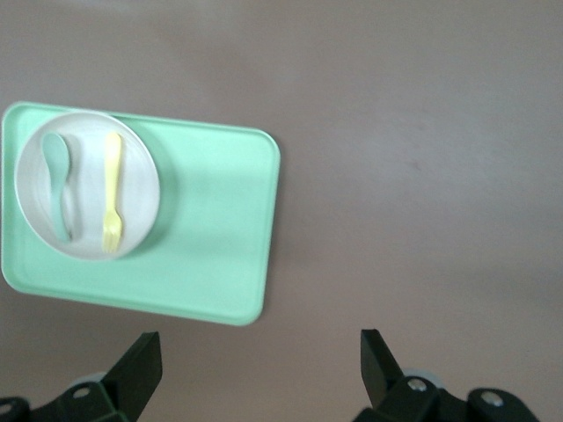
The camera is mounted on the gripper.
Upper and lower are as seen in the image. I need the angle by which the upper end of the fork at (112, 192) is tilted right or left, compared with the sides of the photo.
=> 1° right
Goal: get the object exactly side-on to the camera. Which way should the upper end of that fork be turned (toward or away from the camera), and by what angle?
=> turn it 5° away from the camera
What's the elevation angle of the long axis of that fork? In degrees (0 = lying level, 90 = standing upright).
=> 1°
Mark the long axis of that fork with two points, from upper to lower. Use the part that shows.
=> (113, 131) and (111, 252)
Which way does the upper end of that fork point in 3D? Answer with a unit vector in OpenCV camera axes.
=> x=0.07, y=-0.99, z=-0.11
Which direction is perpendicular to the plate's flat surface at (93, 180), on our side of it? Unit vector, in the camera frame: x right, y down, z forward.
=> x=-0.06, y=0.13, z=-0.99
